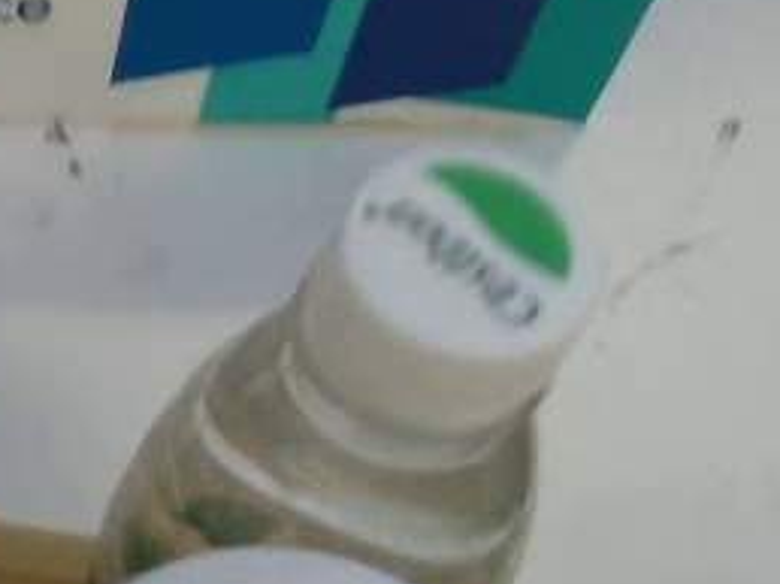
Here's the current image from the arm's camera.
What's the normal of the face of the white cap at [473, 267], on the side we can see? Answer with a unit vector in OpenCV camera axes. x=0.24, y=-0.52, z=-0.82
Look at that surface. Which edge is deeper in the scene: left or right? The right edge
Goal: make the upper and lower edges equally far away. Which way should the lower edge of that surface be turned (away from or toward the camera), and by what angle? Turn it 33 degrees away from the camera
